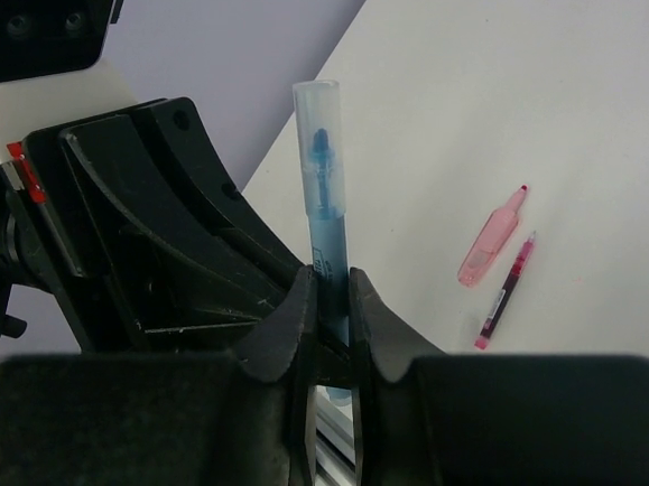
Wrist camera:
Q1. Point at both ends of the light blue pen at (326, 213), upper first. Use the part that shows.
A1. (315, 81) and (337, 345)

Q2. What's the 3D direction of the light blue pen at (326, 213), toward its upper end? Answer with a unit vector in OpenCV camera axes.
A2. [-0.08, -0.91, -0.41]

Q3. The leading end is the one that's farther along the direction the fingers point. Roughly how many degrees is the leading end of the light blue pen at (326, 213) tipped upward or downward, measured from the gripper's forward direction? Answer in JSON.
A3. {"direction": "up", "degrees": 62}

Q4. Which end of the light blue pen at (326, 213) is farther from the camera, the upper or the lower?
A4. lower

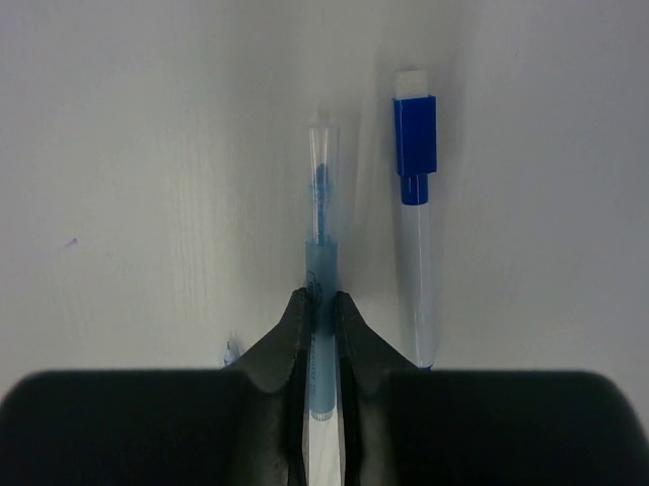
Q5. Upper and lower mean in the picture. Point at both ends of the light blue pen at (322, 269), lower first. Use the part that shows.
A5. (322, 420) and (322, 122)

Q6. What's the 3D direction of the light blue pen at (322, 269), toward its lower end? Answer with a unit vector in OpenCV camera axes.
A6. [0.00, 0.98, 0.18]

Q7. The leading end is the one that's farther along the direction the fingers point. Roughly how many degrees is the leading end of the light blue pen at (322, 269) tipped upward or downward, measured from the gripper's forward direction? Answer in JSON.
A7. {"direction": "up", "degrees": 51}

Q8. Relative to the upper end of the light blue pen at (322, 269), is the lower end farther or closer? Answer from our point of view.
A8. farther

